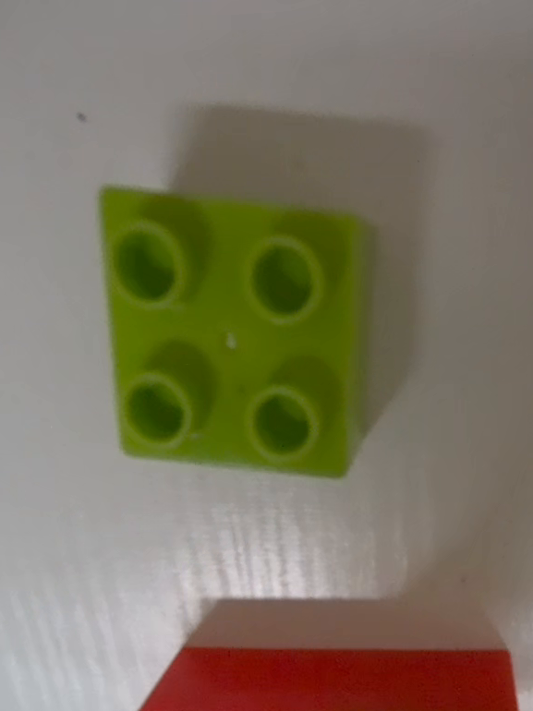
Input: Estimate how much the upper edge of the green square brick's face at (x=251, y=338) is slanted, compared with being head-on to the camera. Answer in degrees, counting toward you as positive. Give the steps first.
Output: Normal (right, down, forward): (-0.21, 0.13, -0.97)
Result: 6
